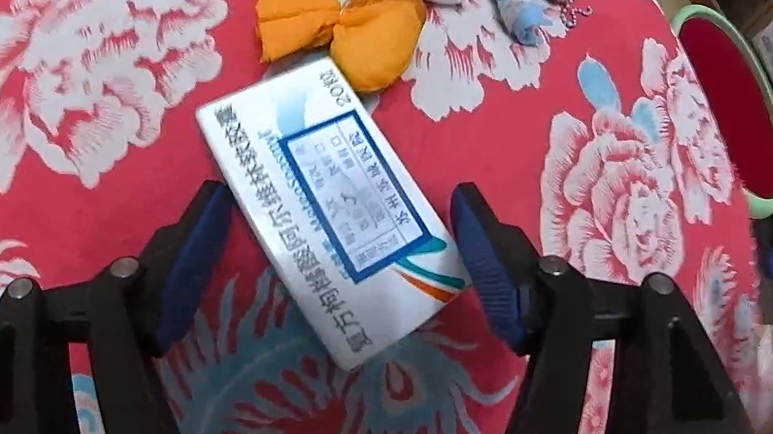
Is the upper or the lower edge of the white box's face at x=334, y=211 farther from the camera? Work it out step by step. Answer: Normal (right, down, forward): x=0.24, y=-0.19, z=-0.95
Result: The upper edge
